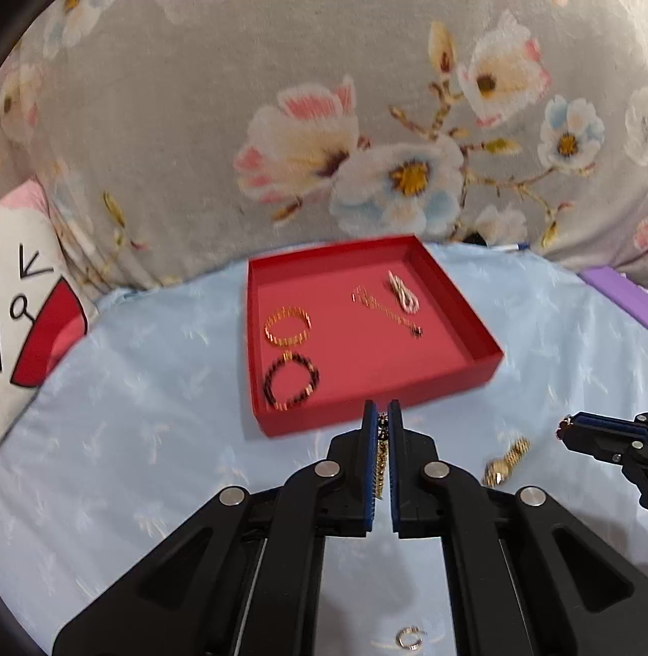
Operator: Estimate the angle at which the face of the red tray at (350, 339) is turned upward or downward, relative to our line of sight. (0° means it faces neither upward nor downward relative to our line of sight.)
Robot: 42 deg upward.
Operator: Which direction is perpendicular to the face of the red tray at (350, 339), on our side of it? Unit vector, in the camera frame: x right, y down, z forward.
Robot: (-0.07, -0.69, -0.72)
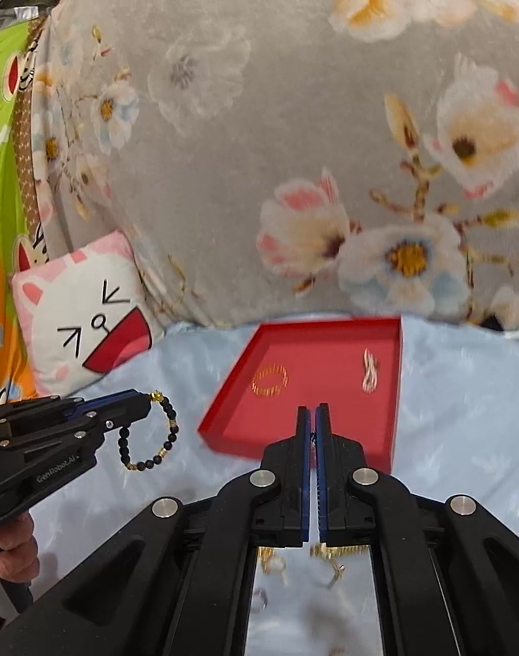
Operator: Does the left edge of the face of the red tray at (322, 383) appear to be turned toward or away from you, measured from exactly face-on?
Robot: Away from me.
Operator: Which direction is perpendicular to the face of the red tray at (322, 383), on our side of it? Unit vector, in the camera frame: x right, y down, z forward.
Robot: (-0.32, -0.79, -0.52)
